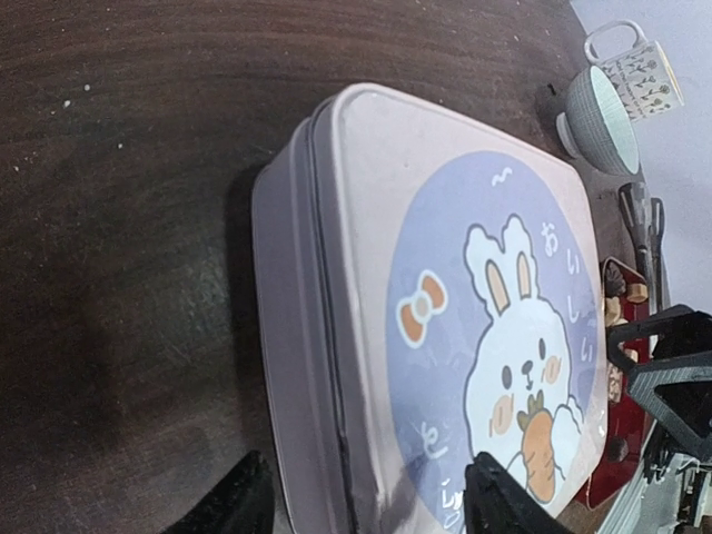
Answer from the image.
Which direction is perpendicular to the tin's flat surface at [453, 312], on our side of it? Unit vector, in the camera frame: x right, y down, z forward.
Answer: [0.55, -0.14, -0.82]
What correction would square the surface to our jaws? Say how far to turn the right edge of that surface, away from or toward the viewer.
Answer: turn it 36 degrees toward the viewer
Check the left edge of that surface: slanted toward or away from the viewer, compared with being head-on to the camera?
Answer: toward
